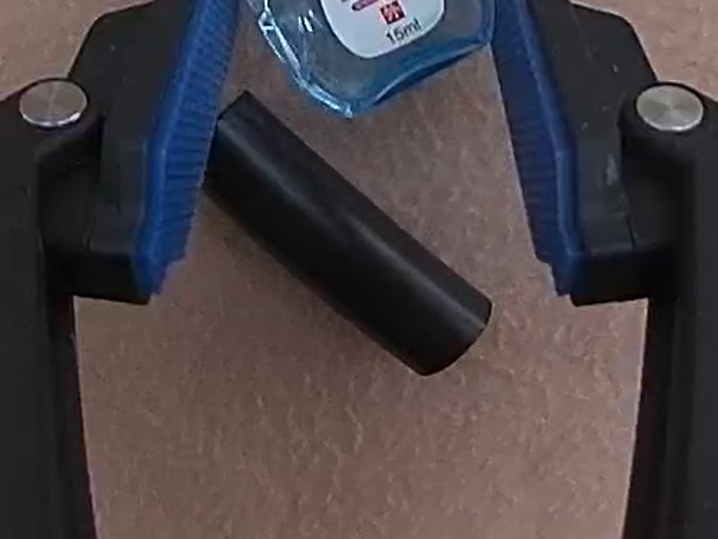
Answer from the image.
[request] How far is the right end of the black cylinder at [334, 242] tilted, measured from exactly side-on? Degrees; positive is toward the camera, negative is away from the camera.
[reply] -12
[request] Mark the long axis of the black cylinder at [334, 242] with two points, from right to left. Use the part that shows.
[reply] [467, 350] and [208, 125]
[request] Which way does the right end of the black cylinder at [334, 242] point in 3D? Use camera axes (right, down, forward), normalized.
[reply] x=0.72, y=0.66, z=0.23
